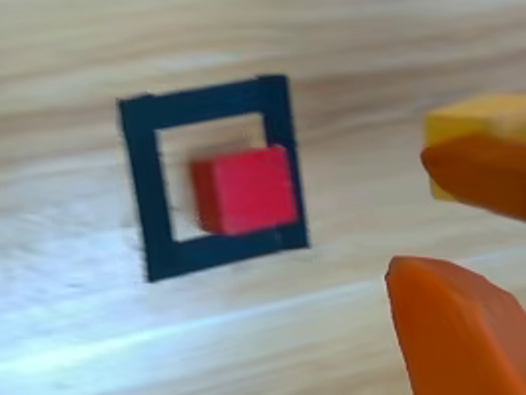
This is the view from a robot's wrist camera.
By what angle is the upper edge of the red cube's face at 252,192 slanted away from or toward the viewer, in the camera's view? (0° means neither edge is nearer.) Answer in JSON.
{"direction": "toward", "degrees": 5}
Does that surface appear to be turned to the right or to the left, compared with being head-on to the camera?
Right.
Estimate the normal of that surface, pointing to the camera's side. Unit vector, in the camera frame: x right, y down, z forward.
(0.37, 0.09, -0.92)
